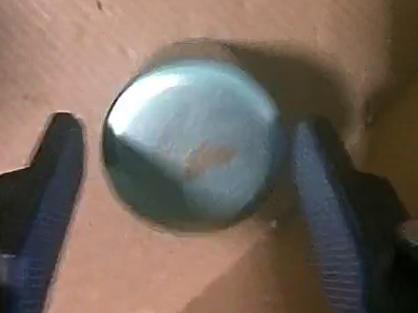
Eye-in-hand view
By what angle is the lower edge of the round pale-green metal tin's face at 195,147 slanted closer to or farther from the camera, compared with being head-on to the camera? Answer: farther by 13 degrees
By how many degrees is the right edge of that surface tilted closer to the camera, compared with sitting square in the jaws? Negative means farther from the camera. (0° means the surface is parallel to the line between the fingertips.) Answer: 0
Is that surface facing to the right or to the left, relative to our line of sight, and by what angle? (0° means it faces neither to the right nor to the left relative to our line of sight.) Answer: right by 1 degree
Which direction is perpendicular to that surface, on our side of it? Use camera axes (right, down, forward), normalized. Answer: x=0.03, y=0.23, z=-0.97
